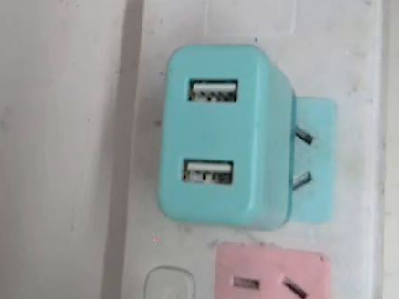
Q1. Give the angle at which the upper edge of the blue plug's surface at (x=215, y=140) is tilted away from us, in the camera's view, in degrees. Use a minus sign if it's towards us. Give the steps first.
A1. Normal (right, down, forward): (-0.32, -0.11, -0.94)
Result: 8

